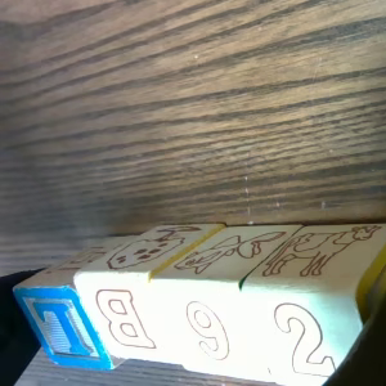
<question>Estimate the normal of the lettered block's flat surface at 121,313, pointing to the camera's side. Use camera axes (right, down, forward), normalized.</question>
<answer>[-0.70, 0.35, -0.63]</answer>
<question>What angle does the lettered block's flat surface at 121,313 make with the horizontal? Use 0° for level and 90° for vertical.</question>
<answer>3°</answer>
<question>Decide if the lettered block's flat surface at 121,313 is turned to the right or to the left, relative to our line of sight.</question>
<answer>to the left</answer>
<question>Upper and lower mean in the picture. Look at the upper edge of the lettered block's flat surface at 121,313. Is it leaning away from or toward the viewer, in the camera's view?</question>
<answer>toward the viewer</answer>
